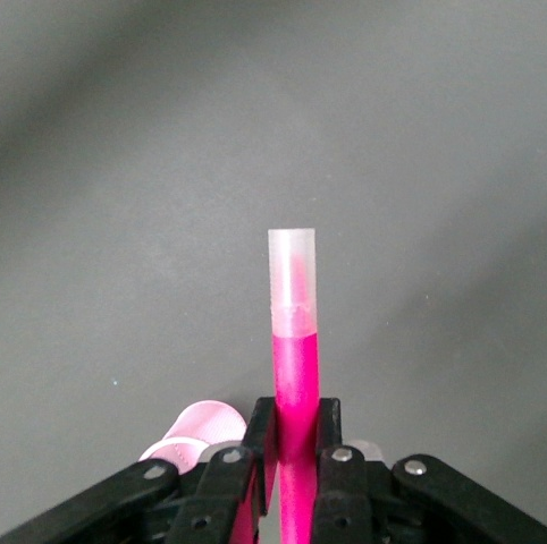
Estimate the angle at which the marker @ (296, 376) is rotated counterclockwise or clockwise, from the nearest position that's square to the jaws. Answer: 0 degrees
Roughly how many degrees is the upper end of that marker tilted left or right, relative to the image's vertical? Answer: 2 degrees left
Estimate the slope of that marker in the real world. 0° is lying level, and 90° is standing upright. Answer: 4 degrees
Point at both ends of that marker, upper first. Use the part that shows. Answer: (291, 229) and (301, 543)
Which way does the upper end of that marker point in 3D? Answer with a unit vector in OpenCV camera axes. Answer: (-0.03, -1.00, -0.03)
